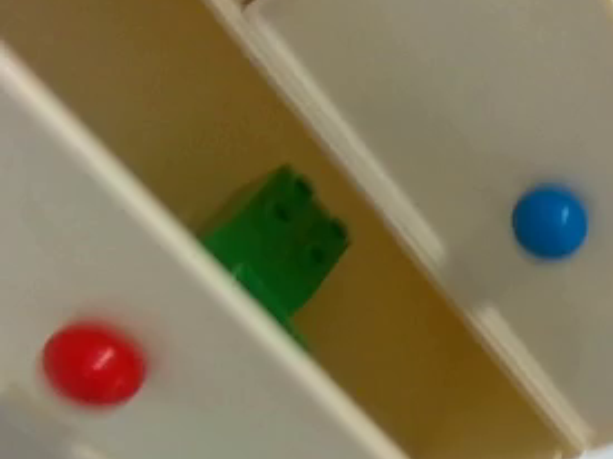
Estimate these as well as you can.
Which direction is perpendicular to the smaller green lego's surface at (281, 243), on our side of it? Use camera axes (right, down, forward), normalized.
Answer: (0.66, -0.35, -0.66)
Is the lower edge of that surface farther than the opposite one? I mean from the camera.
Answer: no
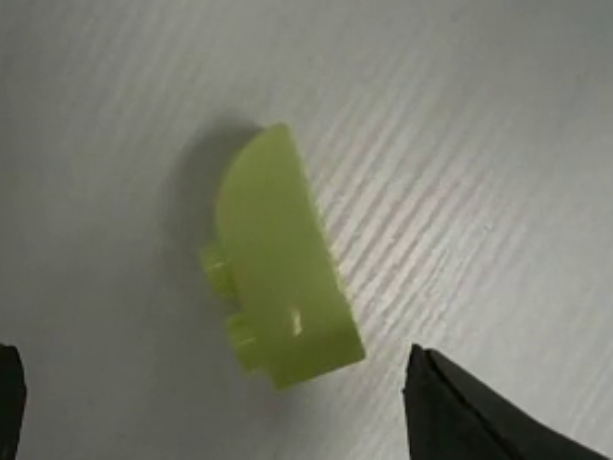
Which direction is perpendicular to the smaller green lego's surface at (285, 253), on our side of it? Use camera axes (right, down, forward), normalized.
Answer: (0.04, 0.09, -0.99)
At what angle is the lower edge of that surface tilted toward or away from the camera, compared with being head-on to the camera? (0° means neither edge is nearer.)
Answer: 7° away
